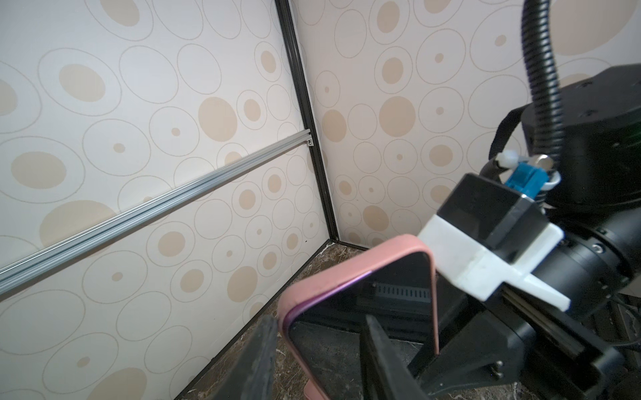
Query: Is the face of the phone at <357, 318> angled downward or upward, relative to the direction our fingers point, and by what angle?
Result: 2 degrees upward
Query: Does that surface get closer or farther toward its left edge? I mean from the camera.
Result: closer
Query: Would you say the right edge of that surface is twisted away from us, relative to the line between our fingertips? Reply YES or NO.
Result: YES
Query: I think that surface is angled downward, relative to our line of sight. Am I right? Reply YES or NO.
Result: YES
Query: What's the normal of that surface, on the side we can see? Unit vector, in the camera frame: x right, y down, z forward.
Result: x=0.30, y=0.40, z=-0.87
